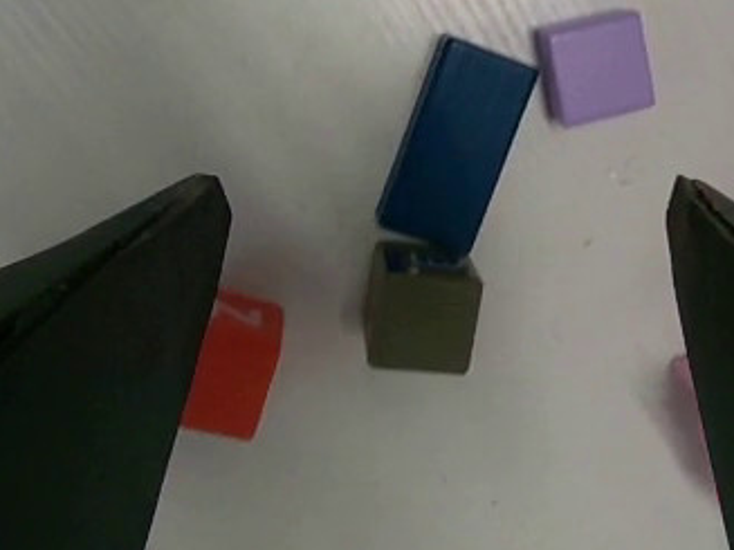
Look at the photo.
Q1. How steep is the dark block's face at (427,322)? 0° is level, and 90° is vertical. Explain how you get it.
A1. Normal (right, down, forward): x=0.08, y=0.31, z=-0.95
Up: x=0.06, y=0.33, z=-0.94
Result: 1°

